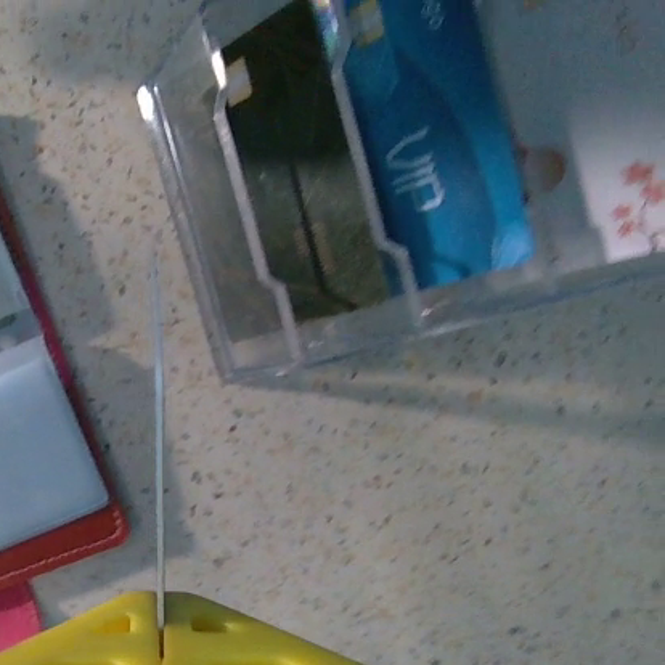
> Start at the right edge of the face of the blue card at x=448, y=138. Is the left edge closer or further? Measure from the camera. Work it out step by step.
Normal (right, down, forward): x=-0.38, y=0.13, z=-0.91
Result: Further
